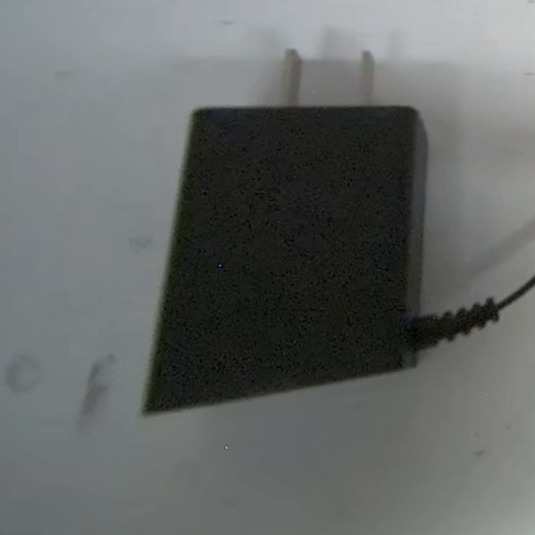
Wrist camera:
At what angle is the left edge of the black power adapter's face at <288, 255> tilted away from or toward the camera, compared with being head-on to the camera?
14° away
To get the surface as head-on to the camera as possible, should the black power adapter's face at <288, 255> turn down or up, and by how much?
Turn it 8° down
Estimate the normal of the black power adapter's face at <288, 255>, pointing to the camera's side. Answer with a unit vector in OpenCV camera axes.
[-0.25, -0.12, -0.96]
